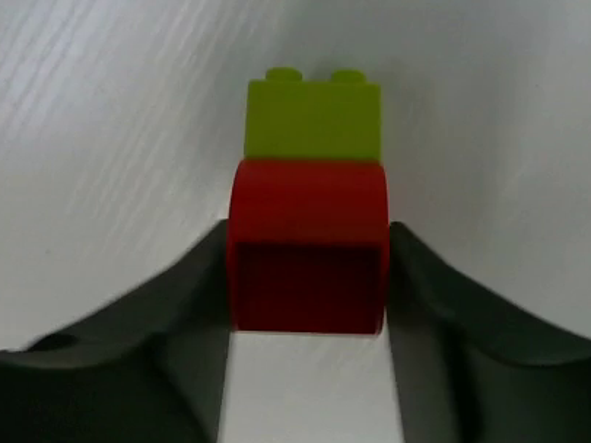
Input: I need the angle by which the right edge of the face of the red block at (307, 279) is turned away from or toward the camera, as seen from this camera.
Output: 3 degrees toward the camera
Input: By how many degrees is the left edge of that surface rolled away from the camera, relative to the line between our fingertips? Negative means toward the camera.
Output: 2
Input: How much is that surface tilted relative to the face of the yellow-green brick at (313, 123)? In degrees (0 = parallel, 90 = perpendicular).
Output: 34 degrees
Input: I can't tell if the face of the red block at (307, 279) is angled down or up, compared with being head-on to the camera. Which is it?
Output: Down
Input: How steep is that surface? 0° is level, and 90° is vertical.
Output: 8 degrees
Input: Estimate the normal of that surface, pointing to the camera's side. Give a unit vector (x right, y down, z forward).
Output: x=-0.07, y=0.45, z=-0.89
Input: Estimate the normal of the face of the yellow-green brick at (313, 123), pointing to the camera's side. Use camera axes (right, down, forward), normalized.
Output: x=-0.04, y=-0.11, z=-0.99
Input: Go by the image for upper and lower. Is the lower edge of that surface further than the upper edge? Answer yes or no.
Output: No
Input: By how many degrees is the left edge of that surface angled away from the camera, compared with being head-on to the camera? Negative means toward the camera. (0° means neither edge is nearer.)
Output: 1
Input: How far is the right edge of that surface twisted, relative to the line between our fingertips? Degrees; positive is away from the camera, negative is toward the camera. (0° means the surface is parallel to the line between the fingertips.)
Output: -1
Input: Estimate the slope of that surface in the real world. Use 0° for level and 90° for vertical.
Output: 26 degrees
